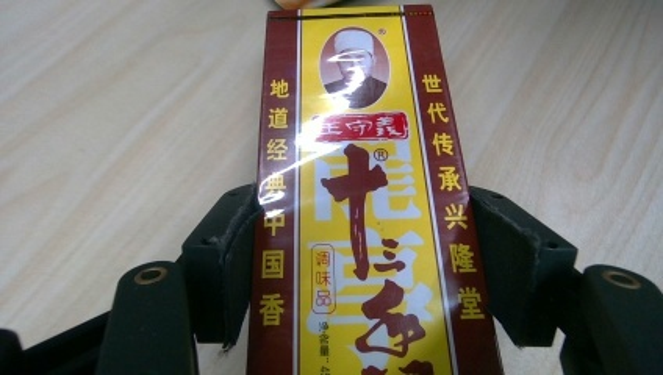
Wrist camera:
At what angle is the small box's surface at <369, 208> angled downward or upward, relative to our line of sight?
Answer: 19° upward
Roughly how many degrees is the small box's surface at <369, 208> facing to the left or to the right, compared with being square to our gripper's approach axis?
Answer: 4° to the left
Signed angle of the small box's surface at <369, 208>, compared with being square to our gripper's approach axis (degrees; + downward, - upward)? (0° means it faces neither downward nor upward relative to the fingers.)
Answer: -41
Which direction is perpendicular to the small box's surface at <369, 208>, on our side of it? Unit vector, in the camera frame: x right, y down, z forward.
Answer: (-0.05, -0.39, -0.92)
